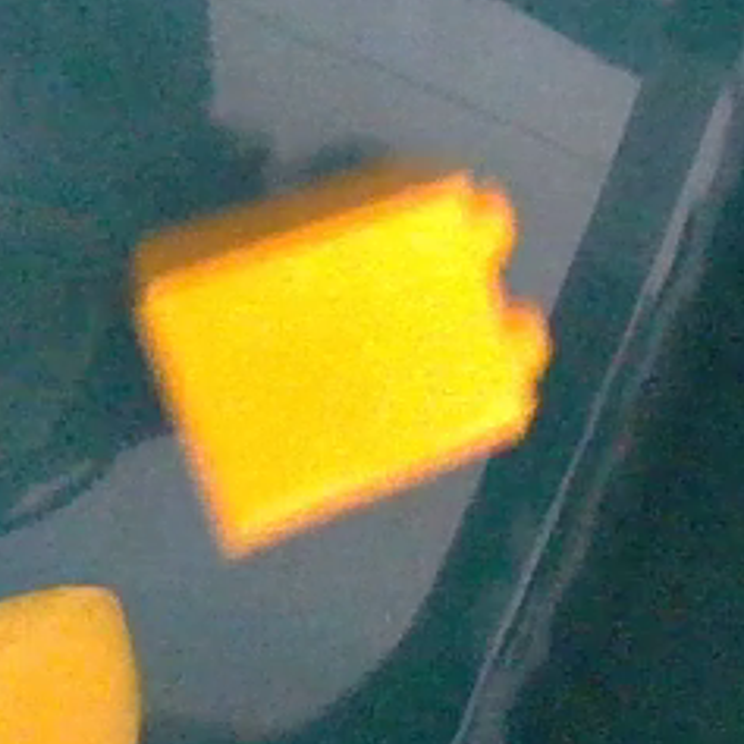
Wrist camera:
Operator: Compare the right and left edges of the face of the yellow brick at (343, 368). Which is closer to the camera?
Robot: Left
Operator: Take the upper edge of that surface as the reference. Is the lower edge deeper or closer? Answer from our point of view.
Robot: Deeper
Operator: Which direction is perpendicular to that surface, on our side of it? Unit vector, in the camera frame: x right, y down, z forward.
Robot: x=0.18, y=0.22, z=-0.96
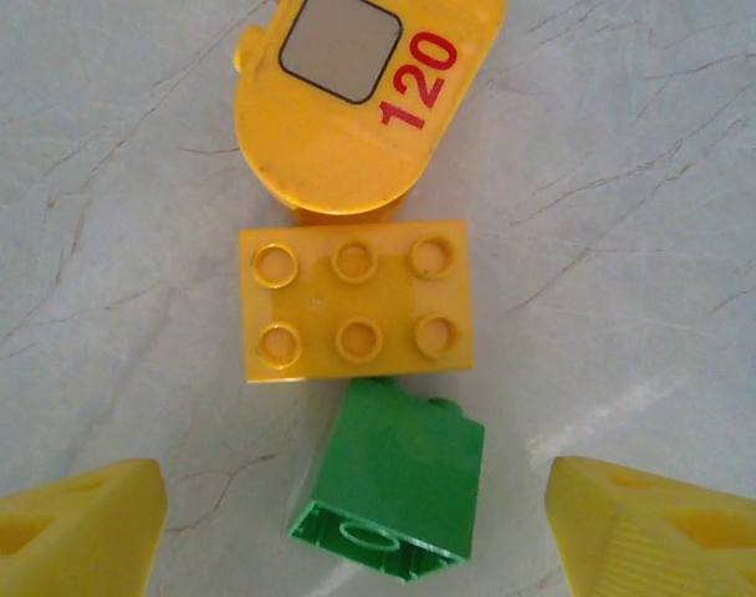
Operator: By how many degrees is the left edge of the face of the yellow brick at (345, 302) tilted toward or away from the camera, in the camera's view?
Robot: Toward by 1°
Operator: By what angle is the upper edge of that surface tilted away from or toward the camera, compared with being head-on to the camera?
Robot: Away by 1°
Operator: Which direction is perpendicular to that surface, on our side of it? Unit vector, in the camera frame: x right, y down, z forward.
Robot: x=0.09, y=-0.03, z=-1.00
